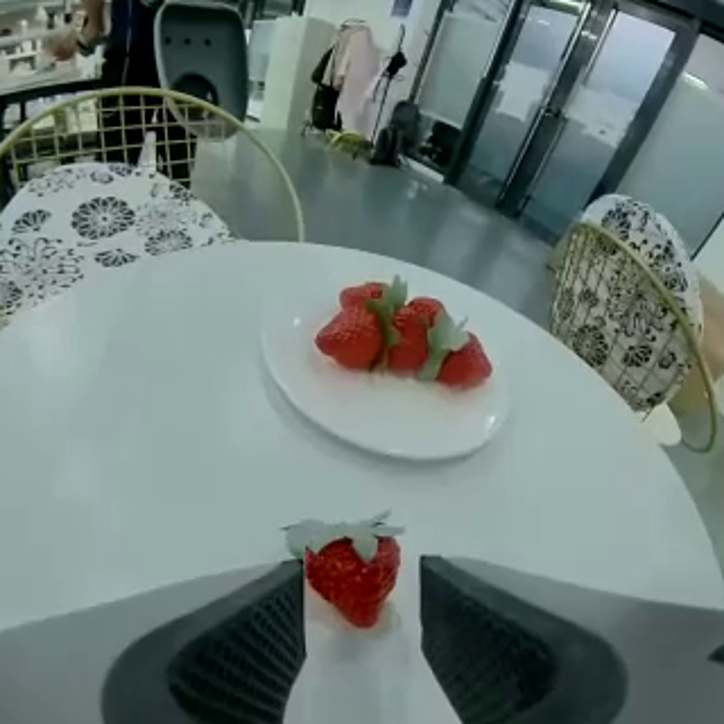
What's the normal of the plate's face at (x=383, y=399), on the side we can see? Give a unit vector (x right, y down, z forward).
[0.26, -0.70, -0.66]
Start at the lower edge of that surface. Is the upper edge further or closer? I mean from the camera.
further
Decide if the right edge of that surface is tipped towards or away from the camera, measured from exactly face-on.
away
